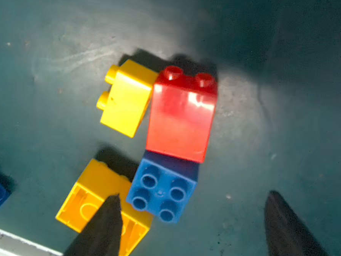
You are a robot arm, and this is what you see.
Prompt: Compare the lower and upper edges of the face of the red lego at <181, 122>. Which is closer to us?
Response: upper

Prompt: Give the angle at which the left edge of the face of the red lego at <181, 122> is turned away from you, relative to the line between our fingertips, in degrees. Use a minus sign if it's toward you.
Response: 8

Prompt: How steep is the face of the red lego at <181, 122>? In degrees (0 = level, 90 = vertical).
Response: 0 deg

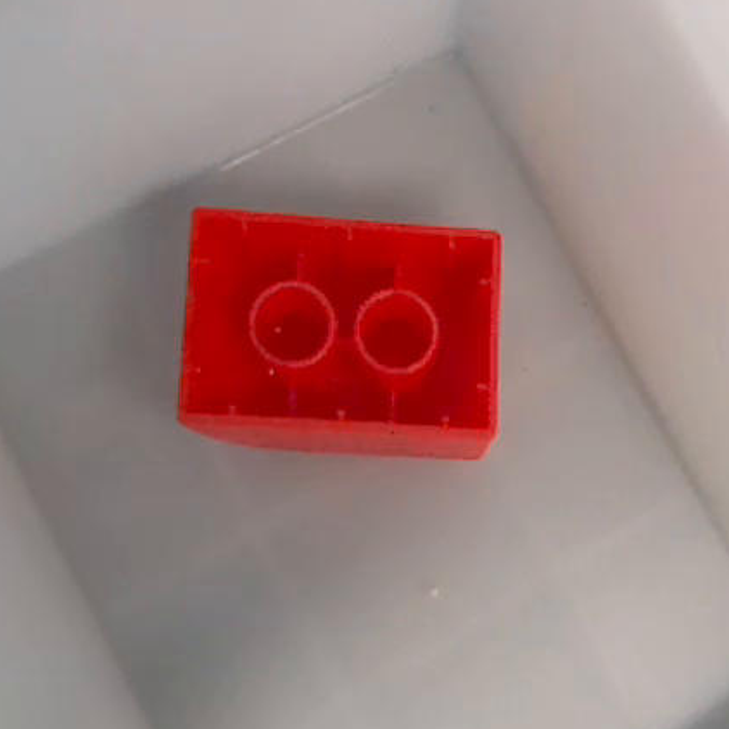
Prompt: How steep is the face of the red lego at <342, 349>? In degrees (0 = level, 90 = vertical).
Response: 0 deg

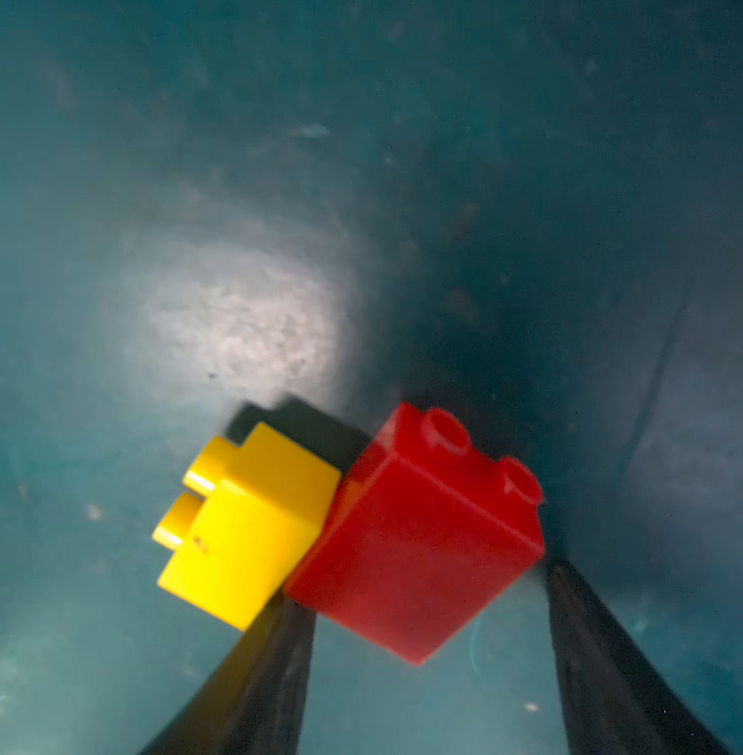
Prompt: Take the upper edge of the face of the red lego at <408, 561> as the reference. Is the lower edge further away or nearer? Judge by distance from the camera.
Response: further away

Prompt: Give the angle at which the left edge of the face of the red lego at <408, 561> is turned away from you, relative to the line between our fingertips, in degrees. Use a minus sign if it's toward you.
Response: 3

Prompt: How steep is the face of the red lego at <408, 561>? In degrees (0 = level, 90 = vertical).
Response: 1 deg

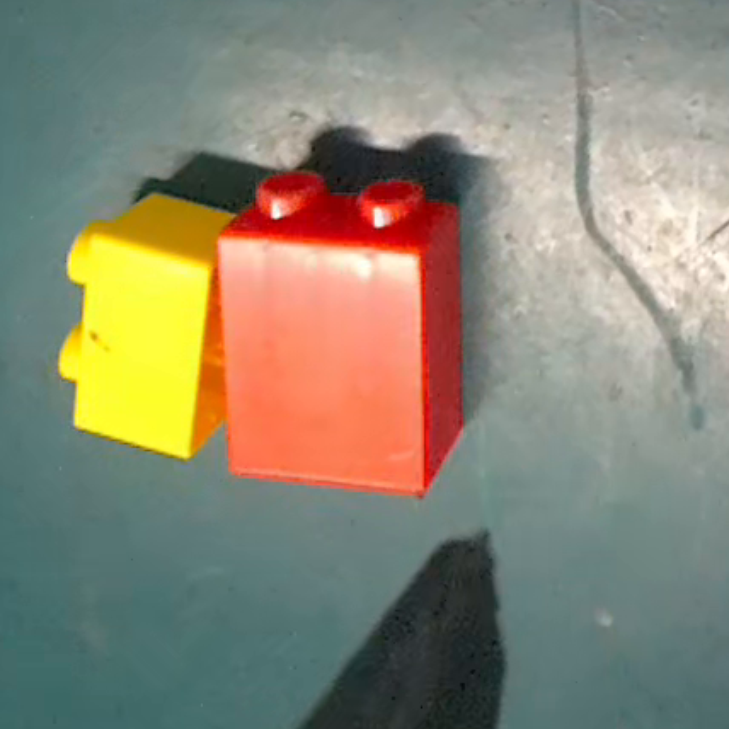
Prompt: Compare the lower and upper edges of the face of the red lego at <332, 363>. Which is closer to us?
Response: upper

